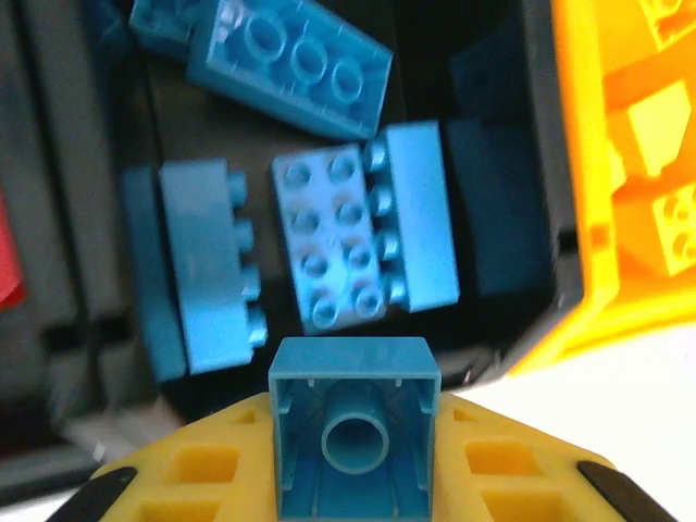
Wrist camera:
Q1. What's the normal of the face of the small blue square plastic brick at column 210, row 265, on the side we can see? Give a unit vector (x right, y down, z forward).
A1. (0.31, 0.05, -0.95)

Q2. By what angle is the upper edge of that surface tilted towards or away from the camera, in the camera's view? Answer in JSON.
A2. {"direction": "towards", "degrees": 4}

